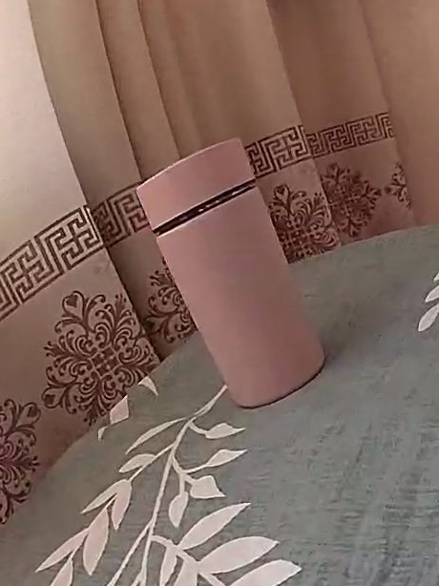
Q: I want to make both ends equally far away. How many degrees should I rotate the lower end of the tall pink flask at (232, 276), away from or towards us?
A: turn it 11 degrees towards us
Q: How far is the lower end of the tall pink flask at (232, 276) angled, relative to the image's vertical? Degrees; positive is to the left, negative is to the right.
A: -24
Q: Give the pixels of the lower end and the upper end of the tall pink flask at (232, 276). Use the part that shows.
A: (287, 395) and (182, 158)
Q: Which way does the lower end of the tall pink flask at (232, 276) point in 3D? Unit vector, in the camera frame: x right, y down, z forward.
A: [0.45, 0.87, 0.20]
